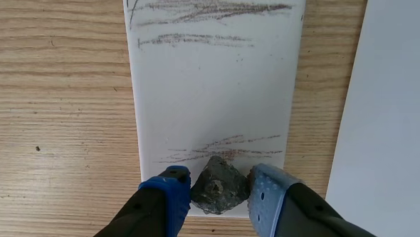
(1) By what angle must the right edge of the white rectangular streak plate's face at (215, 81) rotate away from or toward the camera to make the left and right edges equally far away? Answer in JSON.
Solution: {"turn": "away", "degrees": 1}
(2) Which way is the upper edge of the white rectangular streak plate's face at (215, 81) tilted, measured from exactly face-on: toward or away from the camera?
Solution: Toward
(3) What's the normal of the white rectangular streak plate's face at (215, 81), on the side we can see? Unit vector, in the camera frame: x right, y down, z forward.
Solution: (-0.03, 0.27, -0.96)
